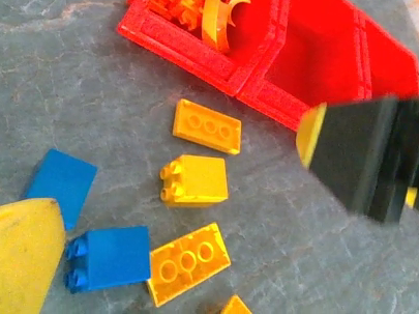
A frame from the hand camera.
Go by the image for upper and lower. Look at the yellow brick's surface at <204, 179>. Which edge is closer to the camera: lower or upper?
The lower edge.

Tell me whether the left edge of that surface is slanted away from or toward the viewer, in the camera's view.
Toward the viewer.

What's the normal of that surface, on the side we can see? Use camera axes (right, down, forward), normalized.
[0.53, -0.28, -0.80]

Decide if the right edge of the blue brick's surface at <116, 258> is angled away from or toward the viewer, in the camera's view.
Away from the viewer.

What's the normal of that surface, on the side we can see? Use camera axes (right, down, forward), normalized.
[0.53, -0.28, -0.80]

